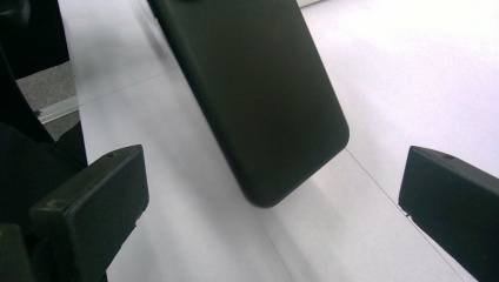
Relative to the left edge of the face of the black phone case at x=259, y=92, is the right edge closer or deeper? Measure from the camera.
Deeper.
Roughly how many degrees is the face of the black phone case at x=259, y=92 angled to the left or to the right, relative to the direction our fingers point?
27° to the right.
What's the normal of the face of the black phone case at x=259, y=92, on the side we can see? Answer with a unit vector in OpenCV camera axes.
x=0.43, y=-0.04, z=-0.90
